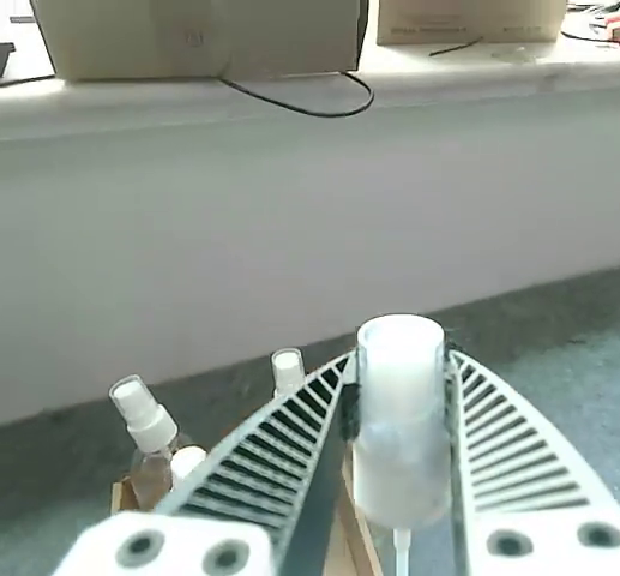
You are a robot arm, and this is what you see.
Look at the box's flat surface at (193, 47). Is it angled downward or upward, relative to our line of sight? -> down
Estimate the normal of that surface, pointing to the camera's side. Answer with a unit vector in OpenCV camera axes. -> x=0.17, y=0.73, z=-0.66
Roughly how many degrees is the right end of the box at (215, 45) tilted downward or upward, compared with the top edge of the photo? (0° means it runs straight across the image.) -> up by 1°
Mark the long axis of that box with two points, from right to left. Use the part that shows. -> (367, 42) and (42, 50)
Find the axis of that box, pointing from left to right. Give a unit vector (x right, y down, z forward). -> x=0.98, y=-0.13, z=0.11
